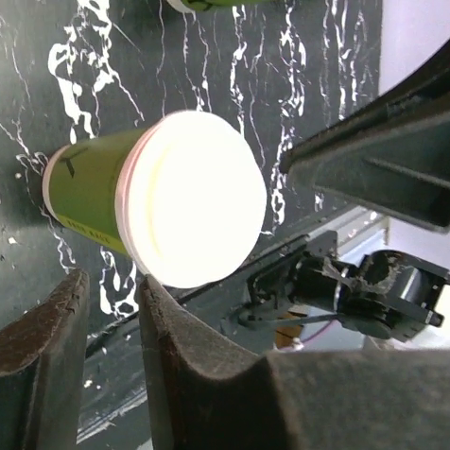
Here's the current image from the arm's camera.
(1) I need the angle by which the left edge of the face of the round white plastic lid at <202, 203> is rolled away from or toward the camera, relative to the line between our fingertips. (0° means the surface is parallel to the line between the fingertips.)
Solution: 31° toward.
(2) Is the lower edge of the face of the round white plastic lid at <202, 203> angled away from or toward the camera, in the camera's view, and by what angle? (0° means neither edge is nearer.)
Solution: 0°.
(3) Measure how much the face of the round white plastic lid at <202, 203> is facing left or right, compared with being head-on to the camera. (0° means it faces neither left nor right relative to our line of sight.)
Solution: 43° right.
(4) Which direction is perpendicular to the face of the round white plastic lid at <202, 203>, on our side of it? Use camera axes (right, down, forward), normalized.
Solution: (0.72, 0.04, -0.69)
